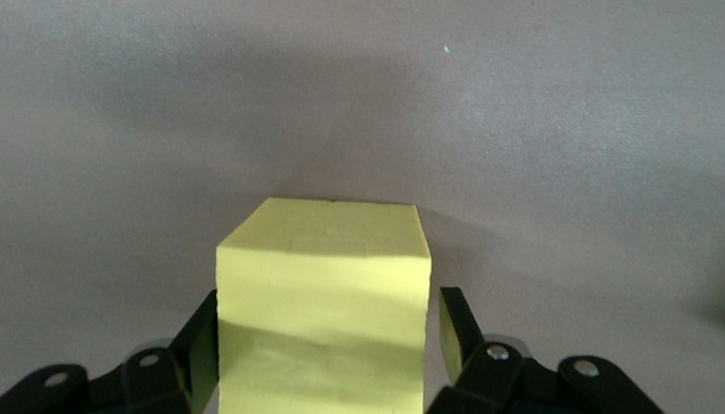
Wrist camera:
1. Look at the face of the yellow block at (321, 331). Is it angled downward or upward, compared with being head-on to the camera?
Down
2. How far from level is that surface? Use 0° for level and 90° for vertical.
3 degrees
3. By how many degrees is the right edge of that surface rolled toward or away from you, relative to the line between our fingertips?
3 degrees toward
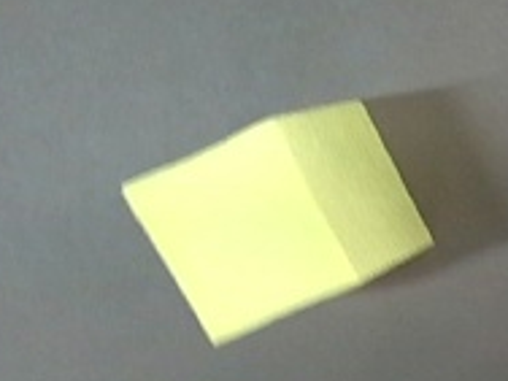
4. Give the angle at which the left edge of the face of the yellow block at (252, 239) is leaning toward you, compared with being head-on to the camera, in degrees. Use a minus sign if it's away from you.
-33
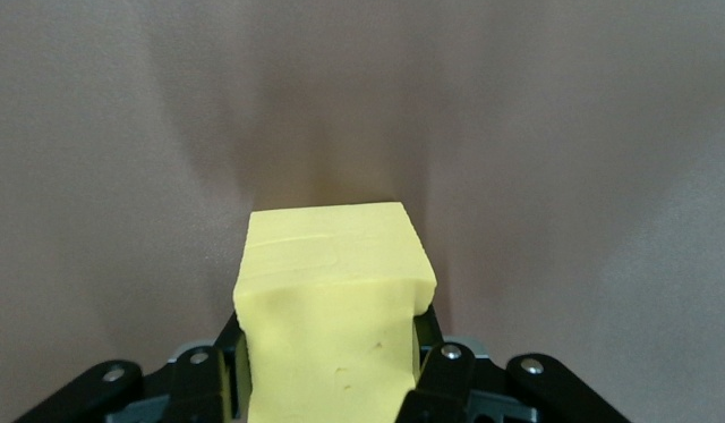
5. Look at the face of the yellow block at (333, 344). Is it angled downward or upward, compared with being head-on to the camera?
Down
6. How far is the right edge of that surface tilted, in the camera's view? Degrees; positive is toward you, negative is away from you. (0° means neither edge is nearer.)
-6
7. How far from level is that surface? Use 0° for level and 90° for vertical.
3 degrees
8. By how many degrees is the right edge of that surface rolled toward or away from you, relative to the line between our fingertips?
8 degrees away
